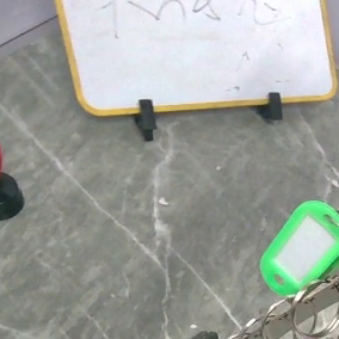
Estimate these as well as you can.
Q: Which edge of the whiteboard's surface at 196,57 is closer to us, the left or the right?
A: left
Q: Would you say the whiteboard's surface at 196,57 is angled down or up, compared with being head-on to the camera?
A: up
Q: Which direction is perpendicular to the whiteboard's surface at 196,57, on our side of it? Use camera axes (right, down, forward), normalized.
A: [0.15, -0.17, -0.97]
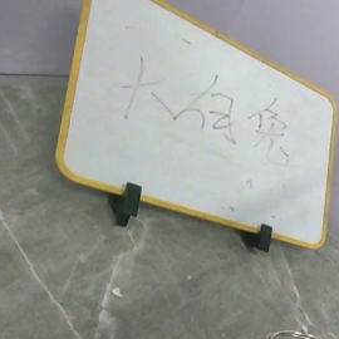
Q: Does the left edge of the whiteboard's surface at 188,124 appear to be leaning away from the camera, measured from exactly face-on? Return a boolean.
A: false
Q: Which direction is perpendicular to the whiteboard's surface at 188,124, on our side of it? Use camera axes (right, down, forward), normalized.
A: [0.37, -0.27, -0.89]
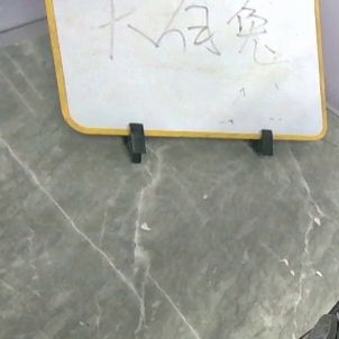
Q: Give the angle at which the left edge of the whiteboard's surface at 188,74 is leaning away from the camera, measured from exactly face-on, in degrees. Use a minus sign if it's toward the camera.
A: -14
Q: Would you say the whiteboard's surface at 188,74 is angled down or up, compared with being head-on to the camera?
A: up
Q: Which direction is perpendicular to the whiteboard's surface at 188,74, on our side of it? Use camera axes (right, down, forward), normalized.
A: [0.19, -0.13, -0.97]
